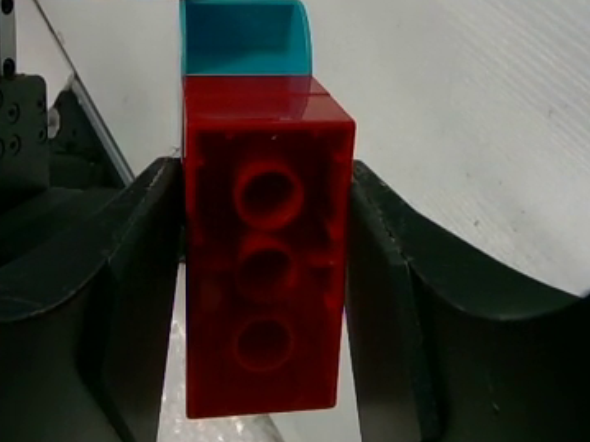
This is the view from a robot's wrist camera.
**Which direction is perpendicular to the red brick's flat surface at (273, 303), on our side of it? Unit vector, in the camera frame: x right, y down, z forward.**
(0.14, 0.37, -0.92)

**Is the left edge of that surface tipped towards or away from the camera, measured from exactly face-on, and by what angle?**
7° towards the camera

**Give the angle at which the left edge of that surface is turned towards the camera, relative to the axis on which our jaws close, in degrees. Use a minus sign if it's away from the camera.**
6

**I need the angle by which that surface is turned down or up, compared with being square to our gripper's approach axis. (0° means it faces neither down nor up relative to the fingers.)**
39° up

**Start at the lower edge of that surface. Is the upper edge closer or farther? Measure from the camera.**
closer

